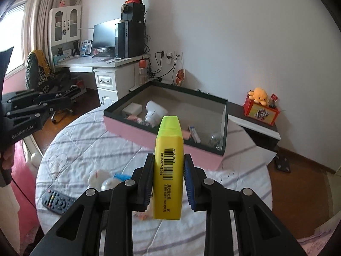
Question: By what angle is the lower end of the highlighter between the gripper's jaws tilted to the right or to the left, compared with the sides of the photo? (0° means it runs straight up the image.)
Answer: 4 deg left

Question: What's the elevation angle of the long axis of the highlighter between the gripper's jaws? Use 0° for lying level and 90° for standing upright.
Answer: 17 deg

